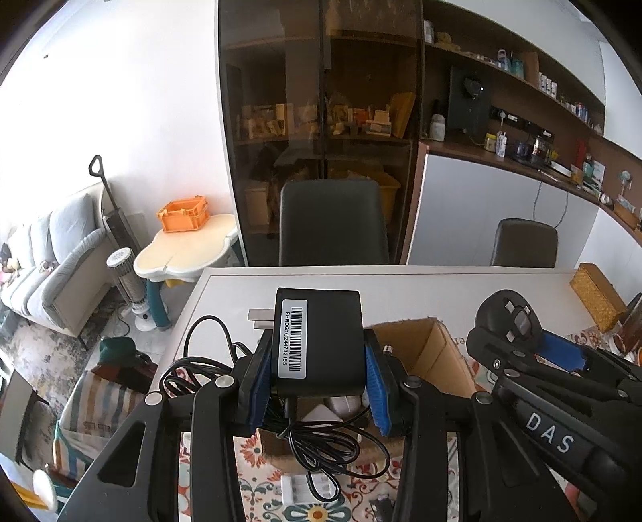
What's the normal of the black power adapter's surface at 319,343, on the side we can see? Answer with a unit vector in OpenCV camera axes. x=0.06, y=-0.59, z=-0.81
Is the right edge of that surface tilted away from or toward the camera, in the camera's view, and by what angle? 4° away from the camera
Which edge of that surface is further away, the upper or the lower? the upper edge
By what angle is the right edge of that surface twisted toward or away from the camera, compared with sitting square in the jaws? 2° away from the camera
